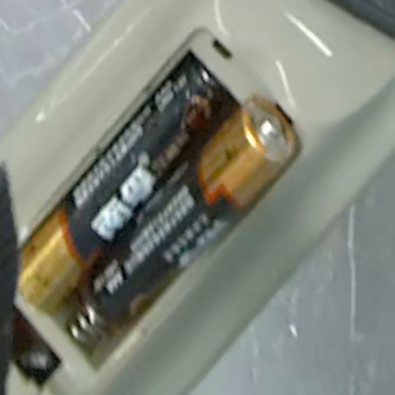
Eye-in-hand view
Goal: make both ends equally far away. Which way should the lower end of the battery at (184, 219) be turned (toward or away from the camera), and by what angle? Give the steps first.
Ends: lower (74, 337); upper (284, 113)
Axis, upper to lower (right, down, forward): (-0.65, 0.58, 0.49)
Result: Turn it toward the camera by 31 degrees.
